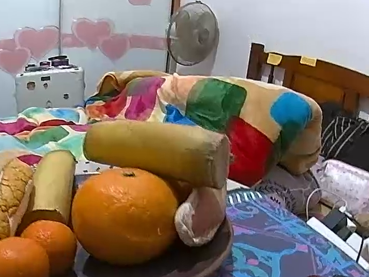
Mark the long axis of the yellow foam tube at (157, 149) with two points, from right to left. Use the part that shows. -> (229, 166) and (84, 138)
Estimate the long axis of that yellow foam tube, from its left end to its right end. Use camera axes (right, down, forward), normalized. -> x=0.83, y=0.15, z=-0.53
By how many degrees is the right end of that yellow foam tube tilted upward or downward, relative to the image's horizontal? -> 11° down
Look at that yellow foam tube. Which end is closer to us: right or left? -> Right
